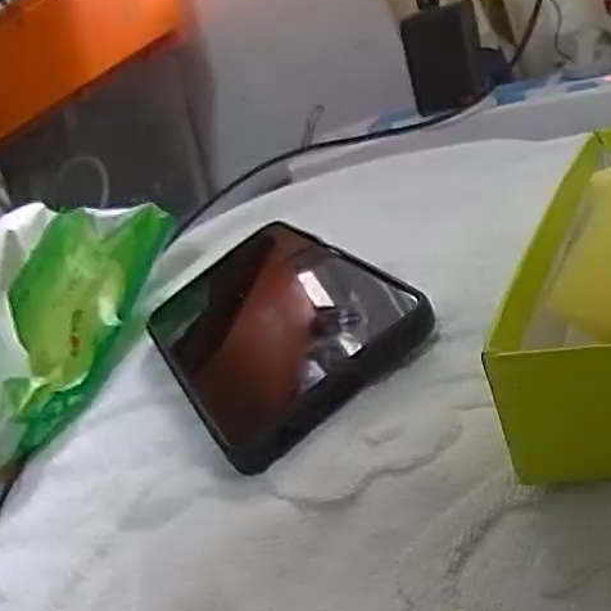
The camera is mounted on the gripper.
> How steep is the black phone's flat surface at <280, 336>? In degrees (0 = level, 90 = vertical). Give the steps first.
Normal (right, down, forward): x=-0.45, y=-0.79, z=-0.41
Up: x=-0.39, y=-0.84, z=-0.37
Result: 5 degrees
